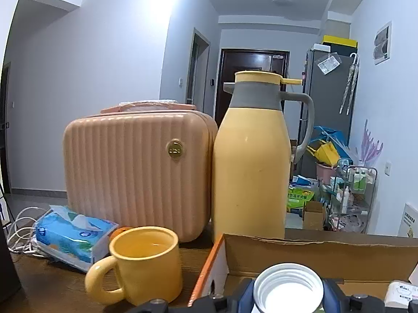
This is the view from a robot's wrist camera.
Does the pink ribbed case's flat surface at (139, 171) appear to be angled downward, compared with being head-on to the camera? Yes
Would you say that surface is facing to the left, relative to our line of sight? Yes
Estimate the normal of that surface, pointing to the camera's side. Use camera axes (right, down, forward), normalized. [-0.20, 0.15, -0.97]
